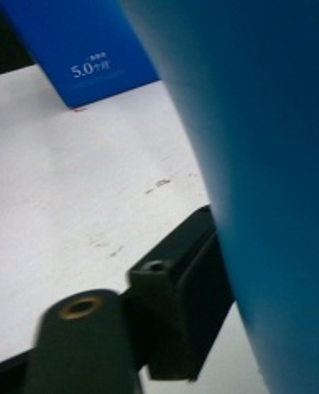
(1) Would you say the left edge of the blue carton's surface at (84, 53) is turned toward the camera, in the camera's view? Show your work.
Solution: Normal (right, down, forward): x=0.29, y=0.40, z=-0.87
Result: Yes
